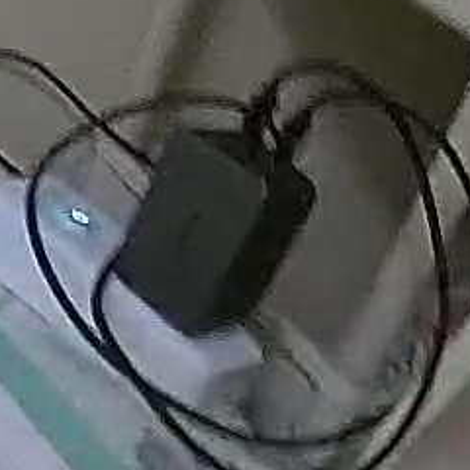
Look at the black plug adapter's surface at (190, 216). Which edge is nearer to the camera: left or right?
right
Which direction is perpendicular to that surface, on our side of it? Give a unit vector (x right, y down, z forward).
x=-0.47, y=0.10, z=-0.88
